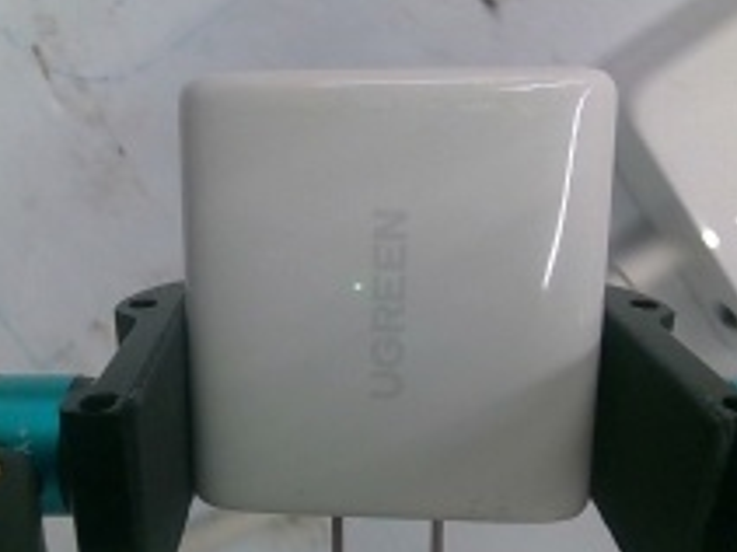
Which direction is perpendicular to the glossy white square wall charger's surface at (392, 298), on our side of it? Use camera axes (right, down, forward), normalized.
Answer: [0.01, 0.14, -0.99]
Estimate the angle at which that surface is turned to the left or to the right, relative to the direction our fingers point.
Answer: to the left by 3 degrees
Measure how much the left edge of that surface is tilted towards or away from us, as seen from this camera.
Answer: towards us by 3 degrees
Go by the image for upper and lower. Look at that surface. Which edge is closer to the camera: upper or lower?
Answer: the upper edge
